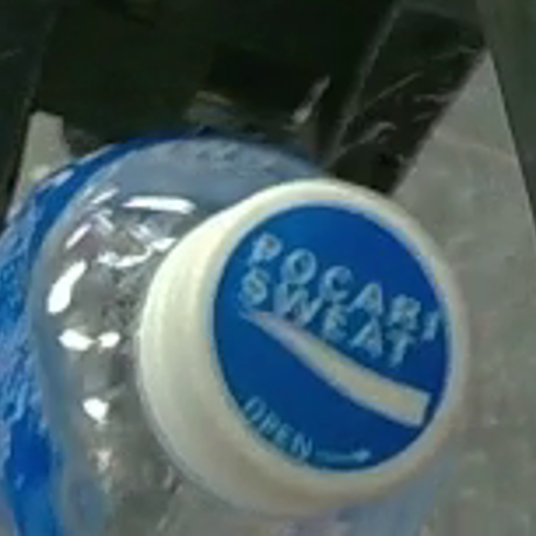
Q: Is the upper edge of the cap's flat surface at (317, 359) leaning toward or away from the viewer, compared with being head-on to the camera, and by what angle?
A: 1 deg away from the viewer.
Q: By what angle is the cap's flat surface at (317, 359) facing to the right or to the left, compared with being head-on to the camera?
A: 13 deg to the right.
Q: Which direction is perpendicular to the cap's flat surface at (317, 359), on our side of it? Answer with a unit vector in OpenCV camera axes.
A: (0.20, -0.07, -0.98)
